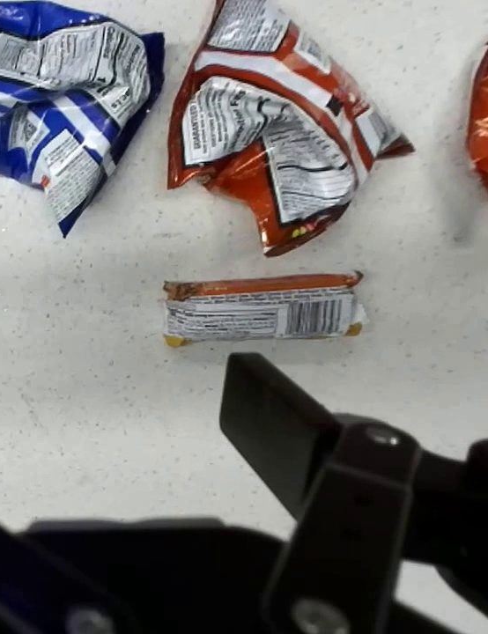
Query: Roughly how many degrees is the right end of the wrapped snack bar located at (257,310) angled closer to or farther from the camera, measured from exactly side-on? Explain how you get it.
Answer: Ends: right (364,304); left (163,314)
Axis, left to right (right, down, forward): [0.94, -0.05, 0.34]
Result: 21 degrees farther from the camera
